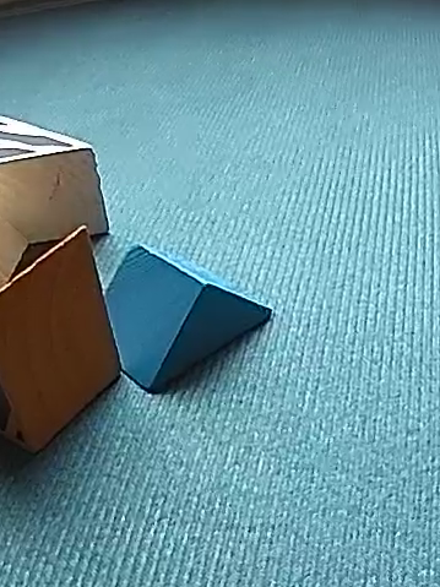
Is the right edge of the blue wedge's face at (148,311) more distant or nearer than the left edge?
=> nearer
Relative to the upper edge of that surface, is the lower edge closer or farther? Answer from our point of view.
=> closer
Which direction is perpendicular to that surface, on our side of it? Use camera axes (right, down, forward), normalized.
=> x=-0.61, y=-0.27, z=-0.74
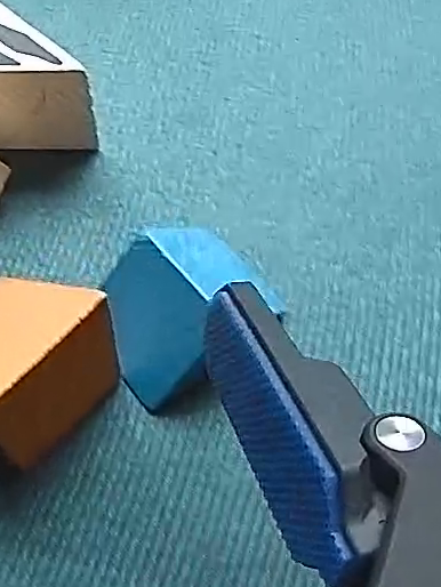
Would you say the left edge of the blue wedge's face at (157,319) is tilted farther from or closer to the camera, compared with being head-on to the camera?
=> farther
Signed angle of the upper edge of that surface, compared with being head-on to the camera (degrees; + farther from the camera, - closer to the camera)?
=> -4
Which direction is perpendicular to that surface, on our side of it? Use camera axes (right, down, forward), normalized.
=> x=-0.51, y=0.04, z=-0.86
